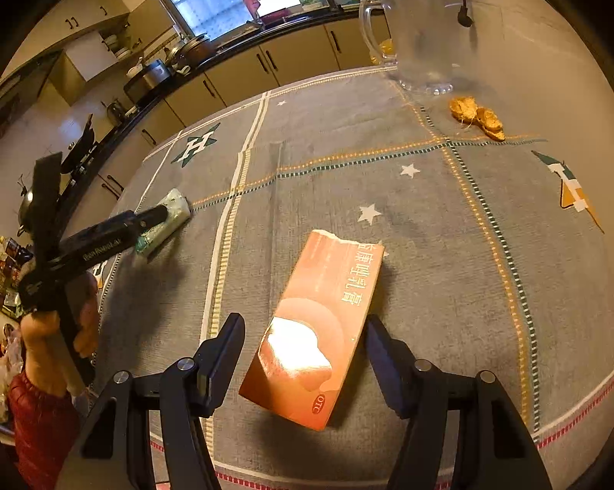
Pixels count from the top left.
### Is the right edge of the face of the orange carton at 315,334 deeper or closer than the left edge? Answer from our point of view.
Closer

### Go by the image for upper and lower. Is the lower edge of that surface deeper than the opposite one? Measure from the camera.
No

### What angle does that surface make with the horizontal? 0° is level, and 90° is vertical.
3 deg

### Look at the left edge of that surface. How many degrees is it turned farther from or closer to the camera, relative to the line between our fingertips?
Farther by 16 deg

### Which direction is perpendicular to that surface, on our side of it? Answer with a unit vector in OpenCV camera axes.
[-0.25, -0.52, -0.82]

